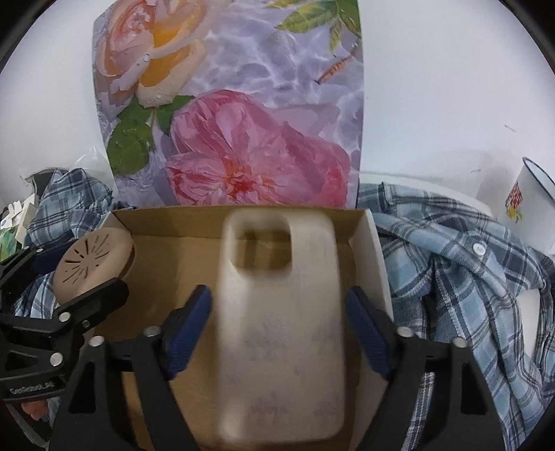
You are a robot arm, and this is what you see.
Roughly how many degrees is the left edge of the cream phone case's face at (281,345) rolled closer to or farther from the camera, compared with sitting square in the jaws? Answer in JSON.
{"direction": "farther", "degrees": 5}
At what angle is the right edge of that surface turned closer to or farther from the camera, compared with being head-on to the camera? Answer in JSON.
{"direction": "closer", "degrees": 4}
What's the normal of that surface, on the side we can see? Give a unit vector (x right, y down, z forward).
(-0.08, -0.60, -0.79)
